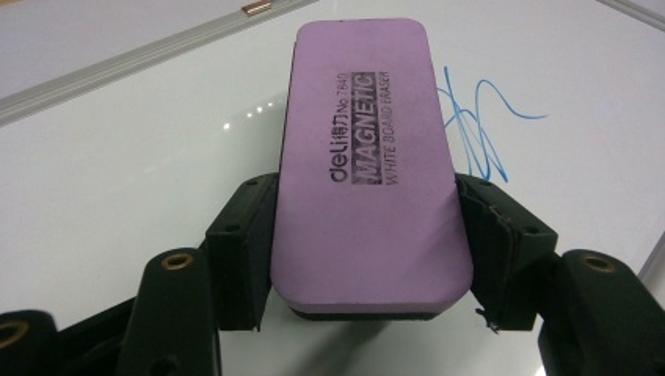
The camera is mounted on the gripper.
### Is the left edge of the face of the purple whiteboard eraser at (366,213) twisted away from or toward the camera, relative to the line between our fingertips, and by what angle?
Toward the camera by 1 degree

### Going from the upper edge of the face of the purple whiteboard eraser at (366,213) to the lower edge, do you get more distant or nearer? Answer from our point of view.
Nearer

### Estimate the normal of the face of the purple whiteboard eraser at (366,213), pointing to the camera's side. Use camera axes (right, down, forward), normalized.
x=0.01, y=-0.44, z=-0.90

